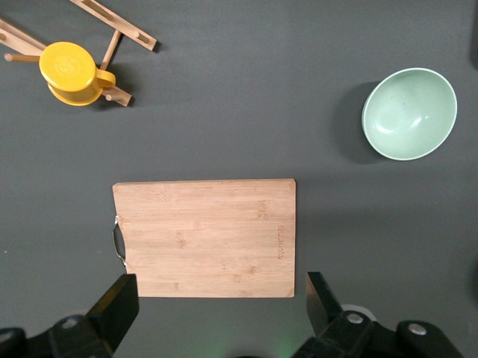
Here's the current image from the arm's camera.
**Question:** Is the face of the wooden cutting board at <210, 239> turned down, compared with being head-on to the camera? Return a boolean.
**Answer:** True

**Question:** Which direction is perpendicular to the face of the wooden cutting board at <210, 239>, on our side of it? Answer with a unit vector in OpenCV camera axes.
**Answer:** (-0.07, 0.26, -0.96)

